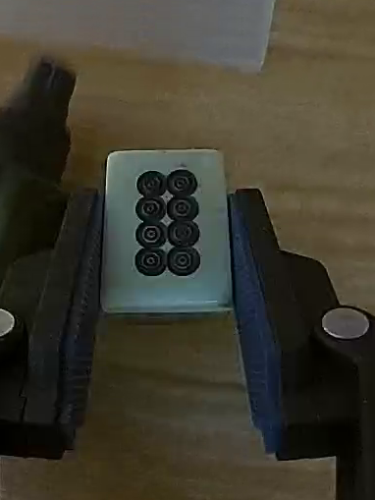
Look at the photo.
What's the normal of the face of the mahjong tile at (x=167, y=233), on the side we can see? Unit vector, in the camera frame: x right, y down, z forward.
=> [-0.03, -0.35, -0.94]
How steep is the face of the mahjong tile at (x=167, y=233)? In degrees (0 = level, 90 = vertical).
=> 4°
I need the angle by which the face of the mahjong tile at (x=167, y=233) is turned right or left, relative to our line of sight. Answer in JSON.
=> {"direction": "left", "degrees": 3}
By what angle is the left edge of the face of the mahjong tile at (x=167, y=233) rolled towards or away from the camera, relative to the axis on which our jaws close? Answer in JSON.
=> {"direction": "away", "degrees": 4}
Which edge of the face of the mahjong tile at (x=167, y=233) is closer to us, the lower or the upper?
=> the lower edge
